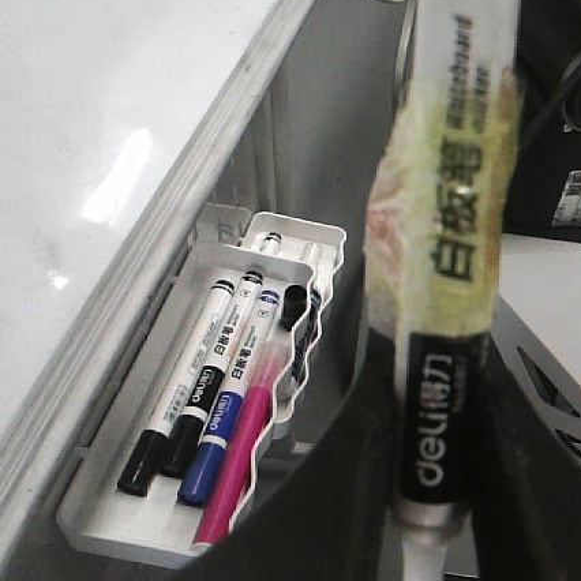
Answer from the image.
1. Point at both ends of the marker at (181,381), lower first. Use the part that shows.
(129,493) and (227,280)
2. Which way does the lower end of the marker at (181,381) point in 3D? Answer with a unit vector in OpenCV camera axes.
x=-0.28, y=0.78, z=-0.56
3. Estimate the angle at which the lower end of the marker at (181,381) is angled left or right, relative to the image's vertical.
left by 25 degrees
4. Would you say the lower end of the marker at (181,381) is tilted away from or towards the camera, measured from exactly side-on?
towards the camera
